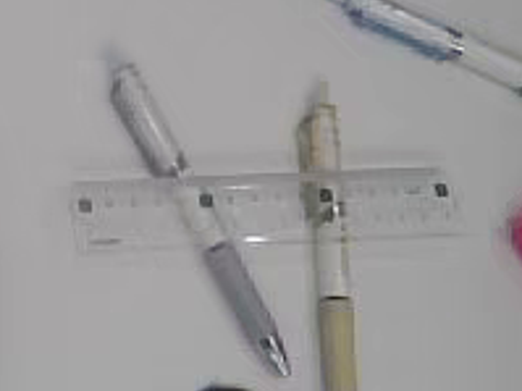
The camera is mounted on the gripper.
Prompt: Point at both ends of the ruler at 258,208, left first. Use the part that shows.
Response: 73,218 and 461,196

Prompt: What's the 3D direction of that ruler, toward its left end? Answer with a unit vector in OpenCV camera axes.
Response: [-0.89, 0.06, -0.45]

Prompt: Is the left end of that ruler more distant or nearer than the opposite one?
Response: nearer

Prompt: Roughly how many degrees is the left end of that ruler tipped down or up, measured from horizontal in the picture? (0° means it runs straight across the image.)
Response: 3 degrees down

